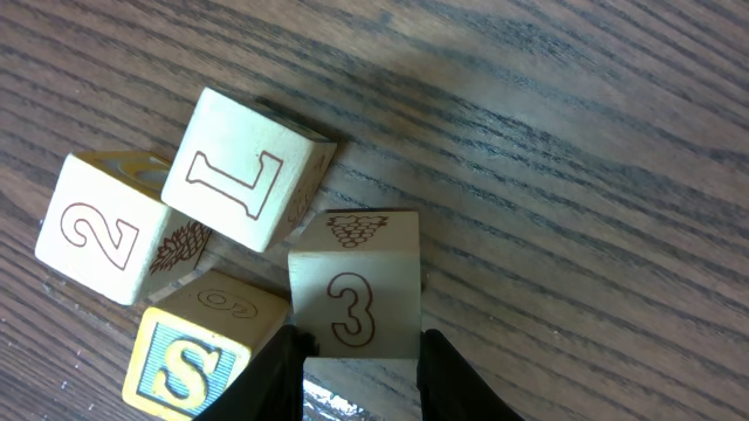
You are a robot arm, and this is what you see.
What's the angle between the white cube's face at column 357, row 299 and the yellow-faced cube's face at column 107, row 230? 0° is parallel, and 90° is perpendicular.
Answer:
3°.
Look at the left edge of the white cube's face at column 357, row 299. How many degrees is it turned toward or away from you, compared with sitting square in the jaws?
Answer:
2° away.
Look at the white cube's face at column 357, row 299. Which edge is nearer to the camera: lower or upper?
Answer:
Upper.
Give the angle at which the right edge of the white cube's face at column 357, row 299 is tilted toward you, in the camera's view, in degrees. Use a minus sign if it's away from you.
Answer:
5
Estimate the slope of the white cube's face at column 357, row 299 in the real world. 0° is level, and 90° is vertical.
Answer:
4°.
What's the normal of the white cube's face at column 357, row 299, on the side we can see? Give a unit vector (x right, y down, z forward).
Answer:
(-0.03, 0.14, -0.99)
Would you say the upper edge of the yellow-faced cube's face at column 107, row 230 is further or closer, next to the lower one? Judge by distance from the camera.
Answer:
Closer.
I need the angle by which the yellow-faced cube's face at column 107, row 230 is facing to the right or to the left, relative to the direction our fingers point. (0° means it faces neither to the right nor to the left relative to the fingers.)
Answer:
5° left.
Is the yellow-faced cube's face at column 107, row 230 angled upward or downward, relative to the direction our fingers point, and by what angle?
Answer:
16° up.
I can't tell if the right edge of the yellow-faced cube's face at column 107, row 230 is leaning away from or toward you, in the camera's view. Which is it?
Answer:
Toward.
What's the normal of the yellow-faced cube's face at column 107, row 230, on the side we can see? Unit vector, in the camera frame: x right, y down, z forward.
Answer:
(-0.08, 0.15, -0.99)
